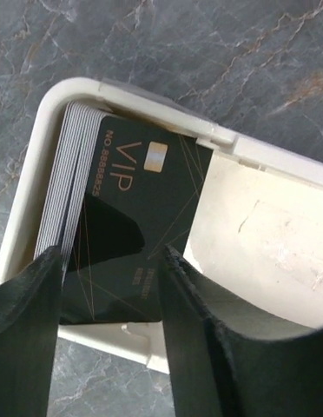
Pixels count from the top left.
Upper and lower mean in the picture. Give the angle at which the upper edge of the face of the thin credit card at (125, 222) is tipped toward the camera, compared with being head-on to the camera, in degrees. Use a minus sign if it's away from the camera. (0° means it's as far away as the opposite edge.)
16
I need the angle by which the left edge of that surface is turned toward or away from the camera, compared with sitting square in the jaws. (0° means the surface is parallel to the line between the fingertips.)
12° toward
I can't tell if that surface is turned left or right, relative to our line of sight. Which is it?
right
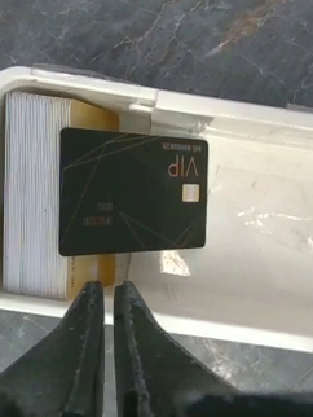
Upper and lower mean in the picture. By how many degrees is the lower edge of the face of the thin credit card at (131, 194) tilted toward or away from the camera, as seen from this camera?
1° away
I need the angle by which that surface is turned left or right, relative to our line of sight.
34° right
